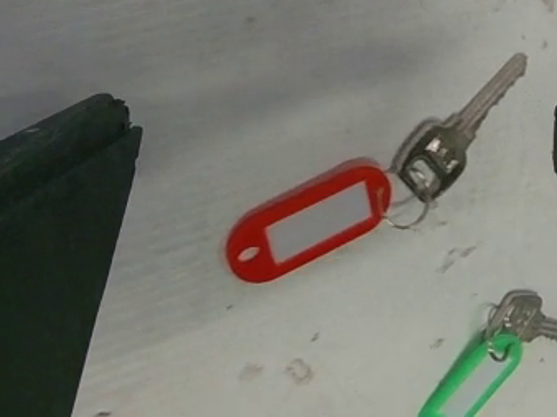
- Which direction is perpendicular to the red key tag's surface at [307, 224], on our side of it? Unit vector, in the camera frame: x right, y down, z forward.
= (0.37, 0.49, -0.79)
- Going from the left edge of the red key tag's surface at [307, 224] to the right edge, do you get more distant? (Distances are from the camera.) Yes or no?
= Yes
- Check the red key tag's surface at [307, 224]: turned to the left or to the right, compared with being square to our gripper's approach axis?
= To the right
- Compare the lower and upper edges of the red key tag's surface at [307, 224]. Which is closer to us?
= The upper edge
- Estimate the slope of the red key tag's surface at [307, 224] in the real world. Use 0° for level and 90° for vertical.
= 2°
